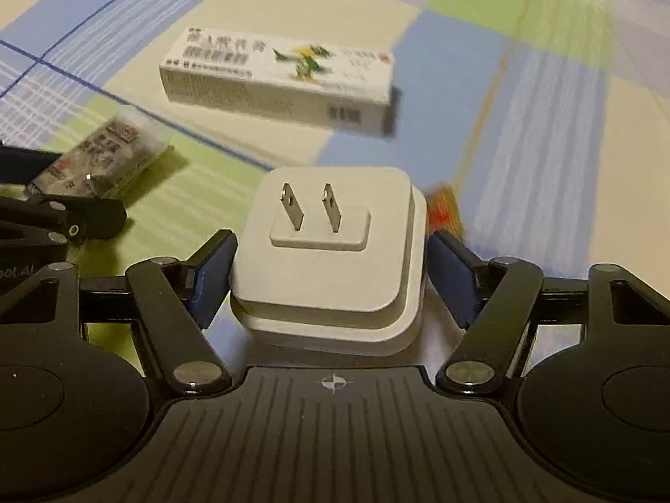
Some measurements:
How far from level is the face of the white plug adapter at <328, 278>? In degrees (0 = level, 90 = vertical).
8°
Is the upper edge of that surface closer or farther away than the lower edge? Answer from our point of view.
farther away
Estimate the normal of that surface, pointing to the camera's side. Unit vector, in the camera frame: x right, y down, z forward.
[-0.09, -0.51, -0.86]
